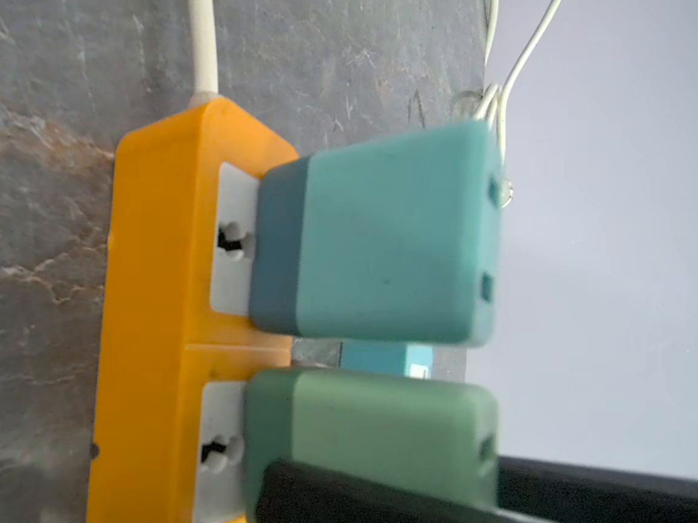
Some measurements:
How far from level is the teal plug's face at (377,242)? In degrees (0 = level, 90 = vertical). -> 87°.
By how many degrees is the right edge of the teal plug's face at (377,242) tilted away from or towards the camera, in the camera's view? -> Towards by 15°.
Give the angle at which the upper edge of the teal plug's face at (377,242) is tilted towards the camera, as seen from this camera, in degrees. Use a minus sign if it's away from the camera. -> -11
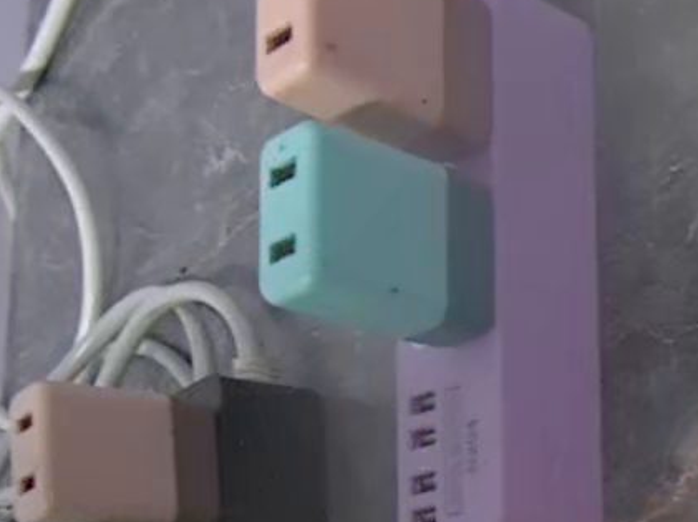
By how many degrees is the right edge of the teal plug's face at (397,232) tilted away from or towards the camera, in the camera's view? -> Away by 32°.
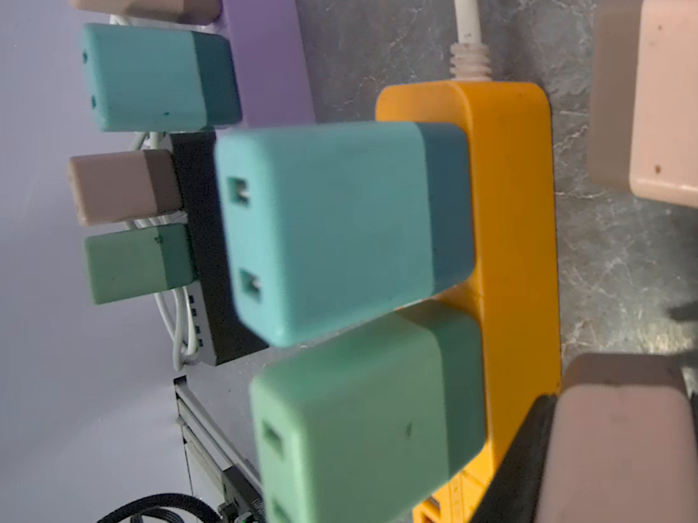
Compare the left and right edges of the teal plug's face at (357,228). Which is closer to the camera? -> Left.
